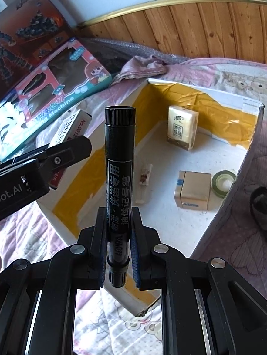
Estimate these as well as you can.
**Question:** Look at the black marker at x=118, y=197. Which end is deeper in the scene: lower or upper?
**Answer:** Lower.

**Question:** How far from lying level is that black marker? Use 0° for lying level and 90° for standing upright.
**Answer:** 51°.

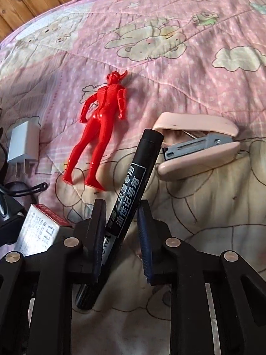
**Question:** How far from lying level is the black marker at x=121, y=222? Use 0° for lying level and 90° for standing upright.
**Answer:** 13°.

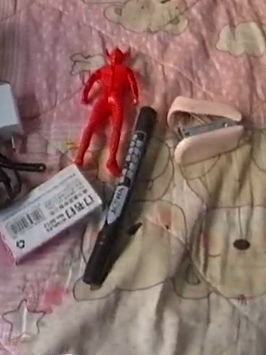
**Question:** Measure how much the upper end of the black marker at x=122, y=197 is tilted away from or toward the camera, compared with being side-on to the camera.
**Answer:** 26° away.

